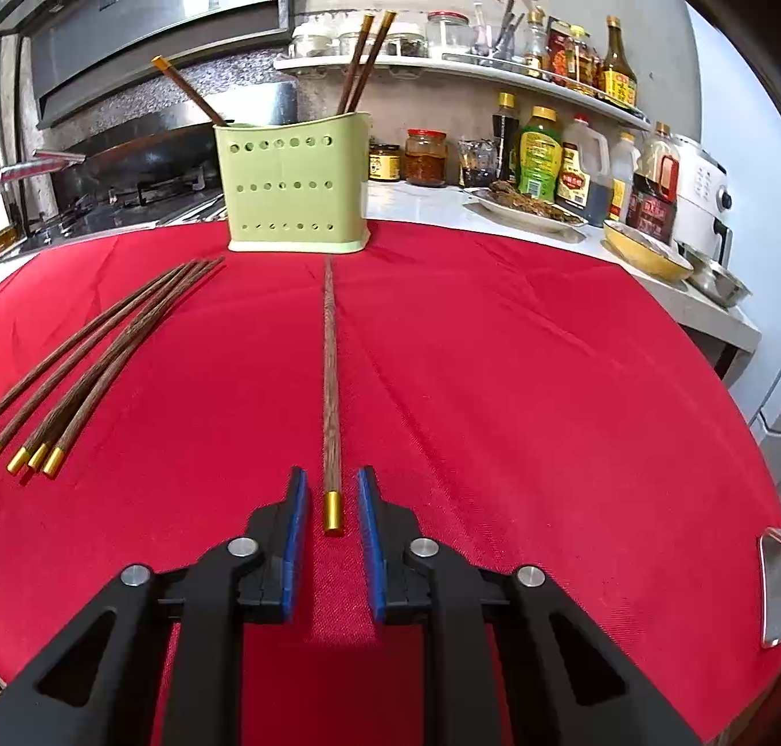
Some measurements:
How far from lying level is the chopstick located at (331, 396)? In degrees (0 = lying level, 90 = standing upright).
1 degree.
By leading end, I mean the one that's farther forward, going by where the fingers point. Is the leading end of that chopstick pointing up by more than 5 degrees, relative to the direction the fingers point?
Yep.
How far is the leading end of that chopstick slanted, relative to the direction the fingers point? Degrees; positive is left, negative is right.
1
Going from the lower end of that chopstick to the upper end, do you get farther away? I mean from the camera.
Yep.
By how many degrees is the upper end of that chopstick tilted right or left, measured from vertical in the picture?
Left by 1 degree.
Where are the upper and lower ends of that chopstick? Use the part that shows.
(328, 257) and (333, 536)
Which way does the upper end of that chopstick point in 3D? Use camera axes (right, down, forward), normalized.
[-0.14, -0.64, 0.76]
